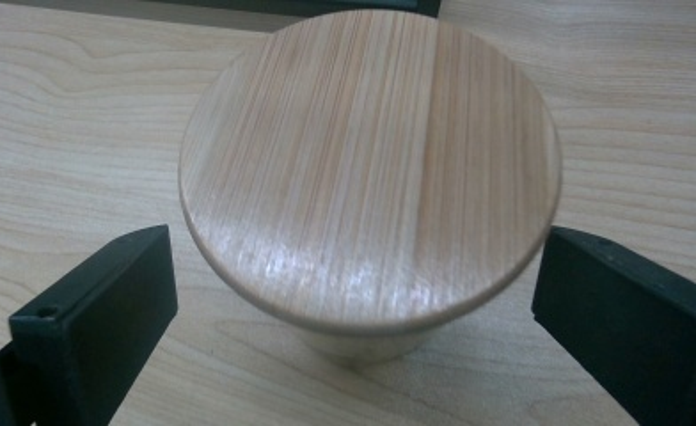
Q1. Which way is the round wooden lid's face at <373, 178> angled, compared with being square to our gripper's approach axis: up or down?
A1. Up

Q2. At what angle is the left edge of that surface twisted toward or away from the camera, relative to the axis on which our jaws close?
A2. 6 degrees away from the camera

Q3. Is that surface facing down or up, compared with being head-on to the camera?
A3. Up

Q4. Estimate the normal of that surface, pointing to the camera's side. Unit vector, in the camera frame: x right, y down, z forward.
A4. x=-0.02, y=-0.41, z=-0.91

